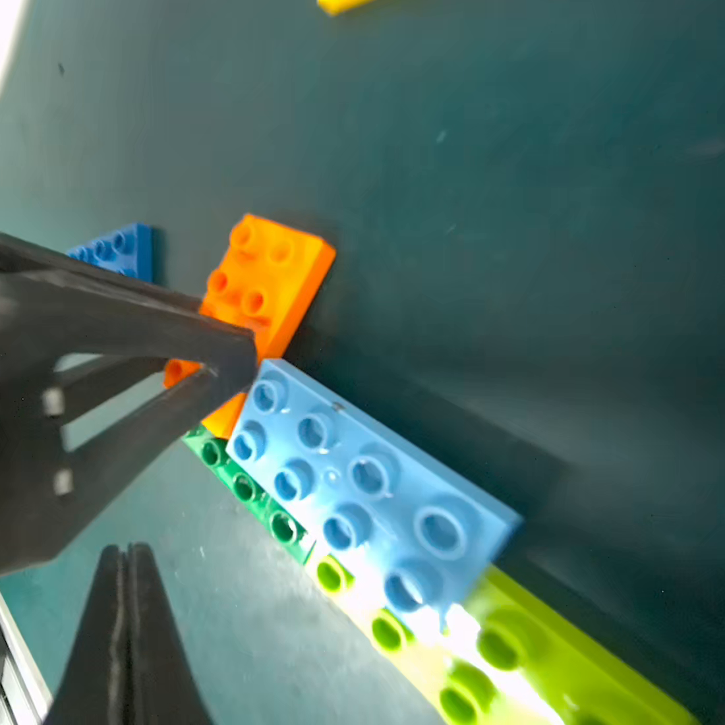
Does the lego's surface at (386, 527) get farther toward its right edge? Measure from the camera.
no
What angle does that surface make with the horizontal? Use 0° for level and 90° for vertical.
2 deg
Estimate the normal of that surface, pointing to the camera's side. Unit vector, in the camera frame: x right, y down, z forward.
(-0.37, -0.01, -0.93)
